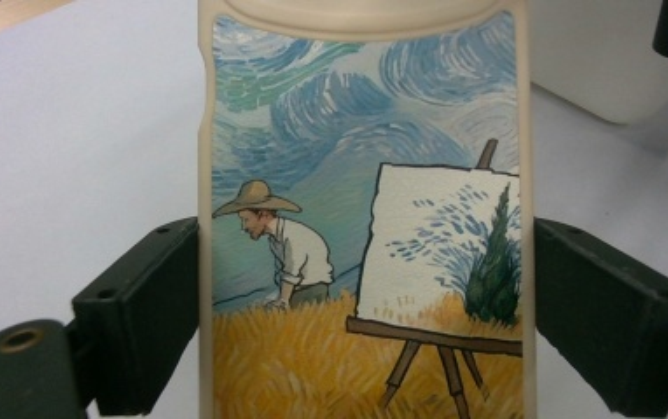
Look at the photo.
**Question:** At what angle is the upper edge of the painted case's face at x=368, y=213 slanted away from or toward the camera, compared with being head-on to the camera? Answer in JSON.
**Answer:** {"direction": "away", "degrees": 1}

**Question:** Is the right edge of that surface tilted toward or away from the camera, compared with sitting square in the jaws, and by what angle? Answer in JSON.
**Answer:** {"direction": "toward", "degrees": 1}

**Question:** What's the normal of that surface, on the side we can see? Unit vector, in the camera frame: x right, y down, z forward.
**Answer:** [0.00, -0.03, -1.00]

